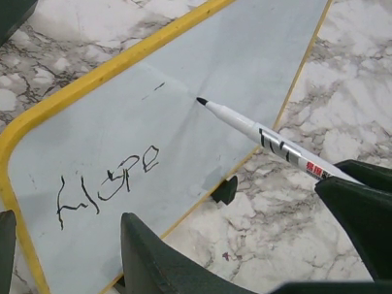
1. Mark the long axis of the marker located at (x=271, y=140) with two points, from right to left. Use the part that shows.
(x=356, y=189) and (x=197, y=98)
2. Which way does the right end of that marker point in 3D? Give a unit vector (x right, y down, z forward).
[0.81, 0.53, -0.25]
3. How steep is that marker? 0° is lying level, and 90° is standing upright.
32°.
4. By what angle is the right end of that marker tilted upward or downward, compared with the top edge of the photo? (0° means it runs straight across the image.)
Downward by 30°.
